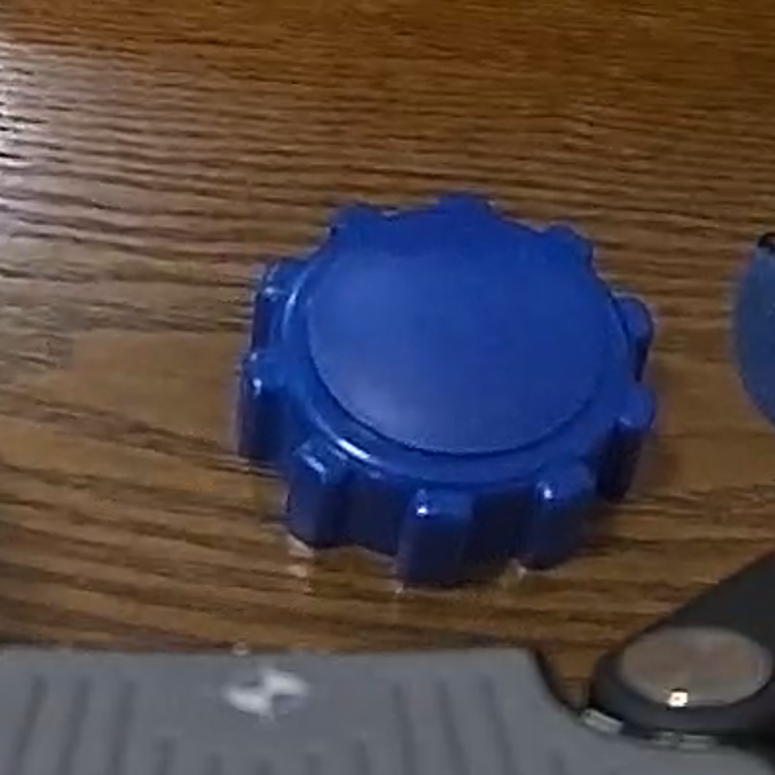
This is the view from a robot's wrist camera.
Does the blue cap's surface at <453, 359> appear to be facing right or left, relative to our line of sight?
right

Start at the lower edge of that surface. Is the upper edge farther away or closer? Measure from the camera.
farther away

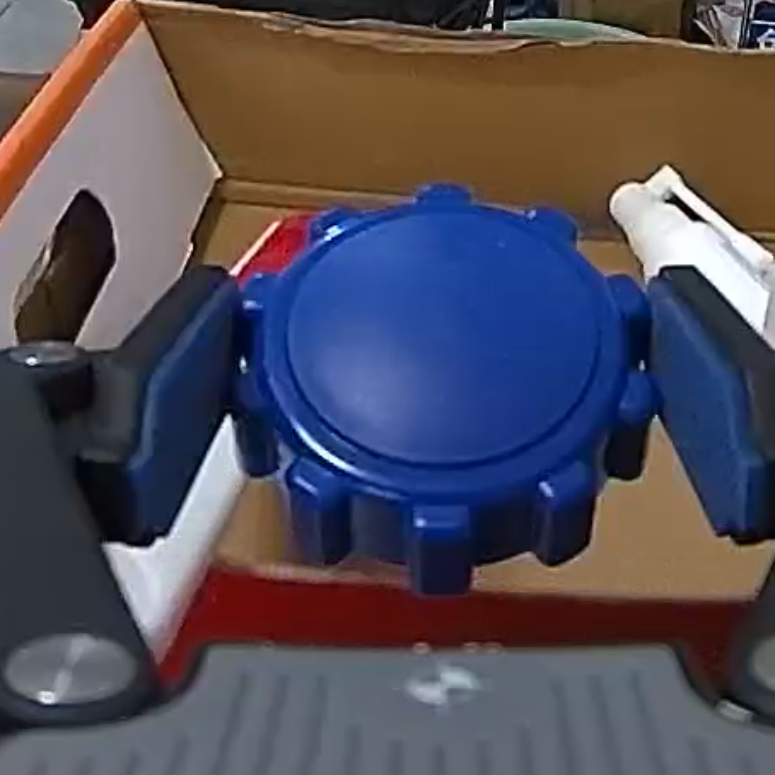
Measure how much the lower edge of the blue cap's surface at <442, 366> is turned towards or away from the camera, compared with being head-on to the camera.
towards by 28°

